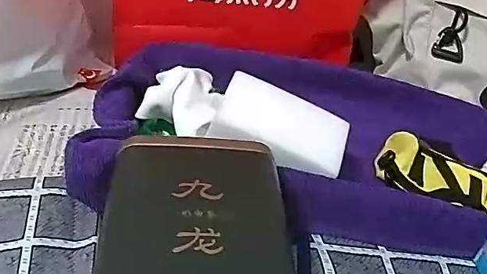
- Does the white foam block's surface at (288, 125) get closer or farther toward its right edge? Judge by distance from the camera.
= farther
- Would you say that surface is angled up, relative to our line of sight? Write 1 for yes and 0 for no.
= 1
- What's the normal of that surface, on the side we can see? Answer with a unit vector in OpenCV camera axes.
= [0.31, -0.58, -0.75]
